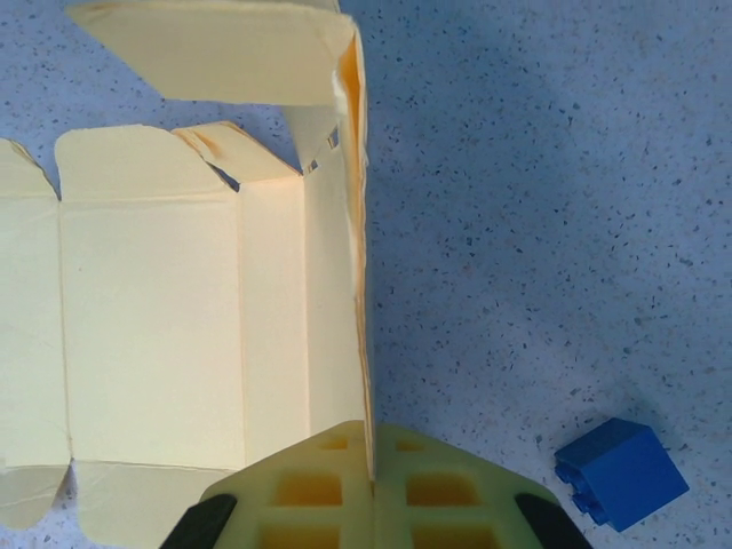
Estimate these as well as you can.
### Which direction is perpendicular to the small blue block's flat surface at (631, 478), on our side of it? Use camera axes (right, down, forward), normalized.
x=-0.05, y=-0.19, z=-0.98

